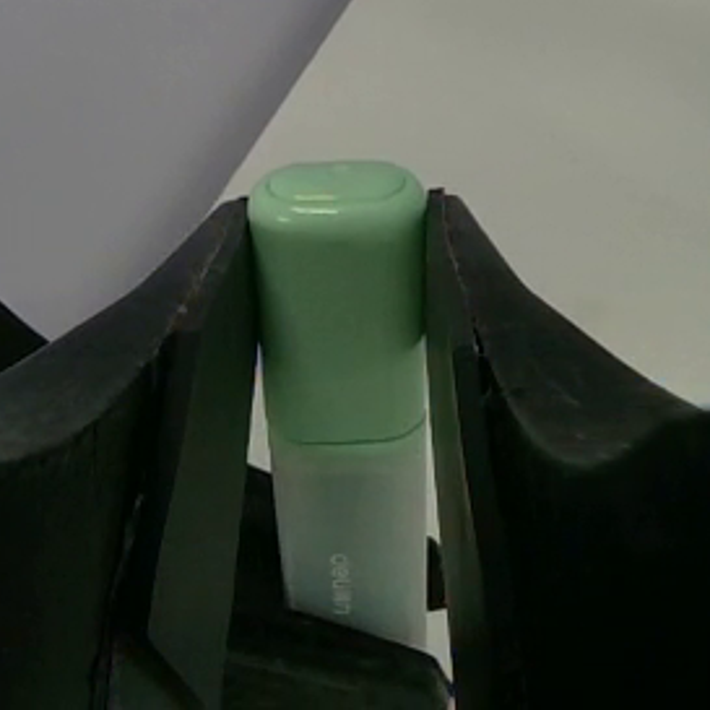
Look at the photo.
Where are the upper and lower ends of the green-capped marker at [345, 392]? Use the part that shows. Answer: [336, 162] and [355, 648]
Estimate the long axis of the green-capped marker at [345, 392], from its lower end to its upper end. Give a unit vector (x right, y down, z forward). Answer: [-0.03, -0.74, -0.67]
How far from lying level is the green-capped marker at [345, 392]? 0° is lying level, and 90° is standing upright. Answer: 47 degrees
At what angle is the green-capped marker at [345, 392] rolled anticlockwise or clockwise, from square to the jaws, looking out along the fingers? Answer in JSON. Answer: {"direction": "none", "degrees": 0}
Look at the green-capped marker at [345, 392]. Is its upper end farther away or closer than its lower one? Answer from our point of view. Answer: Closer
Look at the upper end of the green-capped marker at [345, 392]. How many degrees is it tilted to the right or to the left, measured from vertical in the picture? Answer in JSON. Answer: {"direction": "left", "degrees": 2}
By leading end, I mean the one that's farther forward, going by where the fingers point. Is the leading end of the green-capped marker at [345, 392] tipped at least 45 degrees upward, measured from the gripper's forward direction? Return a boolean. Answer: True
